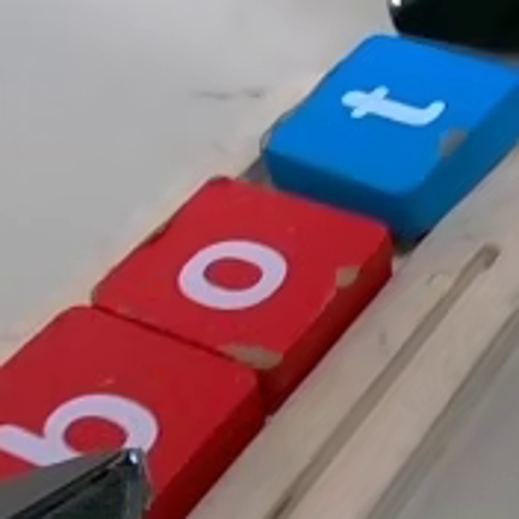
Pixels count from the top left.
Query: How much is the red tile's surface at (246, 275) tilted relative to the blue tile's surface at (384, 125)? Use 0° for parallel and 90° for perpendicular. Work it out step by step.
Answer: Normal (right, down, forward): (-0.10, -0.74, -0.66)
Other normal: (-0.17, -0.71, -0.68)
Result: 5 degrees.
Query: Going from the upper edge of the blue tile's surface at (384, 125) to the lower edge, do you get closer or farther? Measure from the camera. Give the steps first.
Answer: Normal (right, down, forward): (-0.17, -0.71, -0.68)
Result: Closer.
